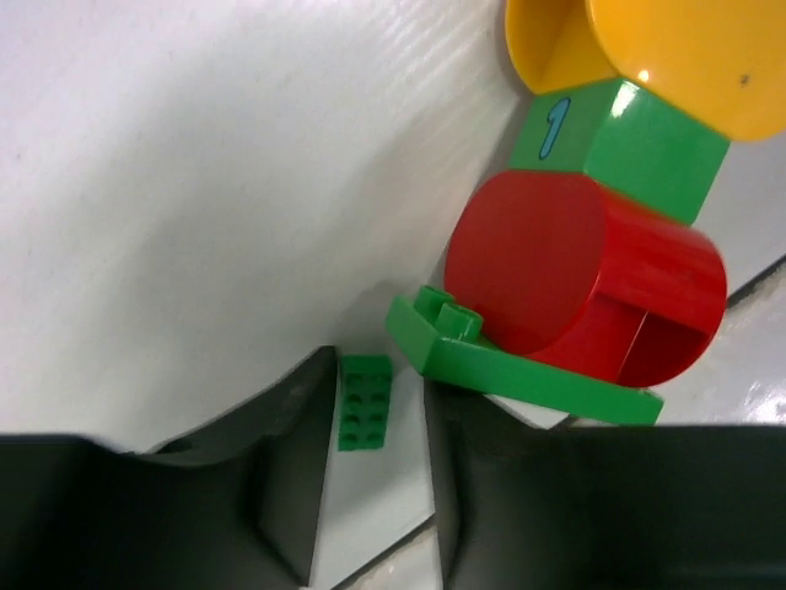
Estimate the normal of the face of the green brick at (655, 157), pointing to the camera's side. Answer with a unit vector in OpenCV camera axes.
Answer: x=0.21, y=0.25, z=-0.95
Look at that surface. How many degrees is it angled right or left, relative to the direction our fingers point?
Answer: right by 16°
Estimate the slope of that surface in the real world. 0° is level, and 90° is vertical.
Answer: 12°
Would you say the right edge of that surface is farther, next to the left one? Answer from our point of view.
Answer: yes
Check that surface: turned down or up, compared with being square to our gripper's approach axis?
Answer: up
